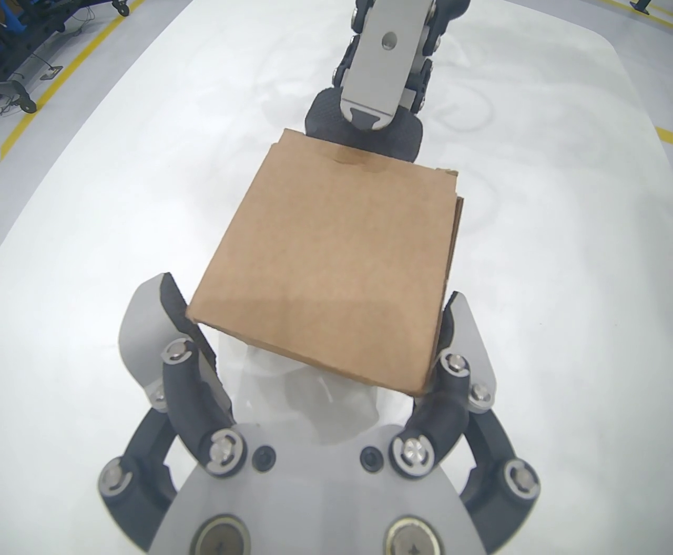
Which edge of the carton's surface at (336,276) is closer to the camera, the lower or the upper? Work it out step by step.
Normal (right, down, forward): x=0.10, y=-0.35, z=-0.93
Result: Lower.

